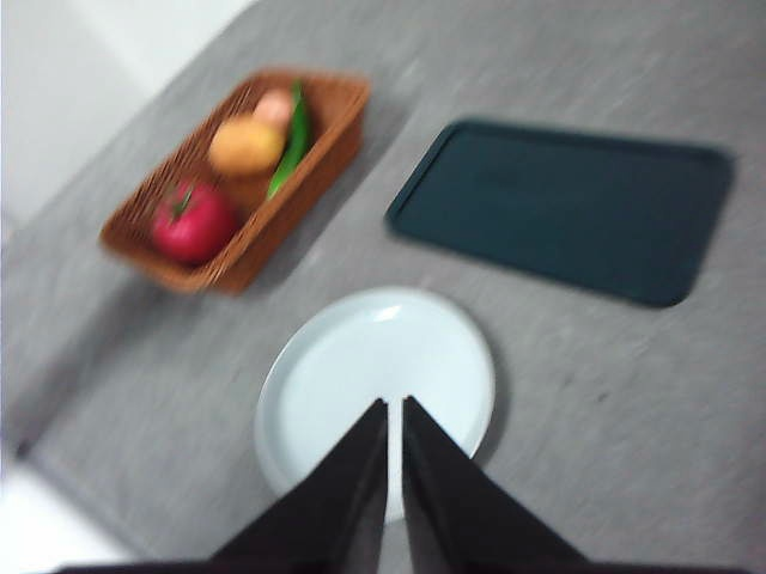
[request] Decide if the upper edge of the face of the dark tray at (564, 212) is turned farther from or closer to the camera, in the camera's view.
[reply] Farther.
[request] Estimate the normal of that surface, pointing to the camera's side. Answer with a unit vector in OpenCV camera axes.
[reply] [-0.34, -0.55, -0.76]
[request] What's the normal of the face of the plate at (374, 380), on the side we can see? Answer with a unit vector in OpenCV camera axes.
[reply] [-0.33, -0.53, -0.78]
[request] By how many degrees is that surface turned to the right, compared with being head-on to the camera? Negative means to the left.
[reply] -22
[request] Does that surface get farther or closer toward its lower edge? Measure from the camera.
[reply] Closer.
